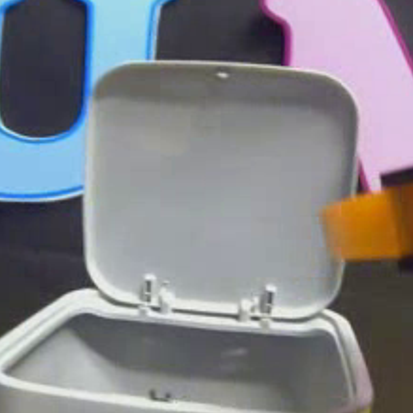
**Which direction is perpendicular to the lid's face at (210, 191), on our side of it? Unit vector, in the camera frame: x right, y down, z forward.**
x=-0.03, y=0.17, z=-0.99

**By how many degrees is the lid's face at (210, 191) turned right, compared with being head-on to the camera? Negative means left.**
-1

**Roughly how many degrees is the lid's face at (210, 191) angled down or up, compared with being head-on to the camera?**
8° down

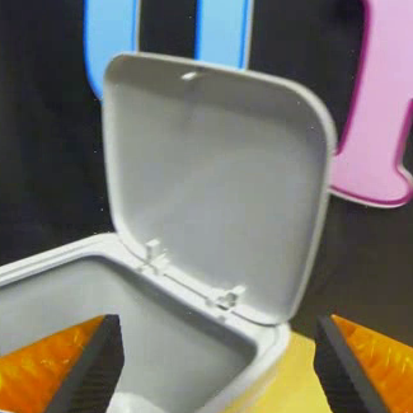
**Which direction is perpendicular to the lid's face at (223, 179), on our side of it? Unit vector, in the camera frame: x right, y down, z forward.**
x=-0.67, y=0.36, z=-0.65

